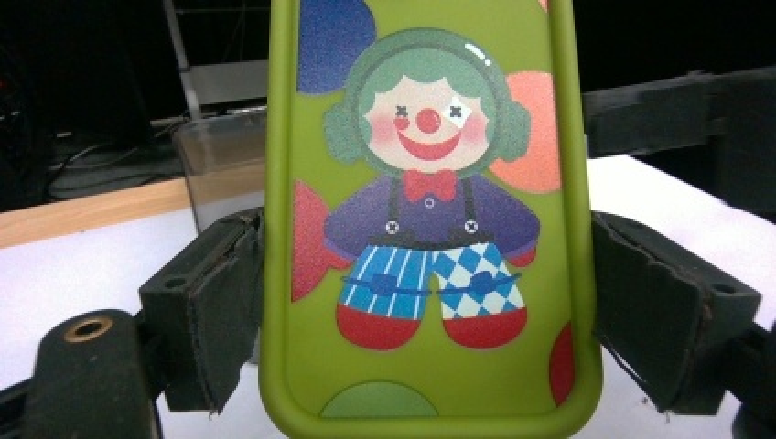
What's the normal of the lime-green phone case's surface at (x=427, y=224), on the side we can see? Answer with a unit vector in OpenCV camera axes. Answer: (0.03, -0.14, -0.99)
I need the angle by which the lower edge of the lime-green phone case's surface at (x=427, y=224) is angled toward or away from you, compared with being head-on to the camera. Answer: toward by 7°
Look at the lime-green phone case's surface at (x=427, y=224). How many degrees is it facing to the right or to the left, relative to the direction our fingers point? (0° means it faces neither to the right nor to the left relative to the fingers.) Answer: right by 2°
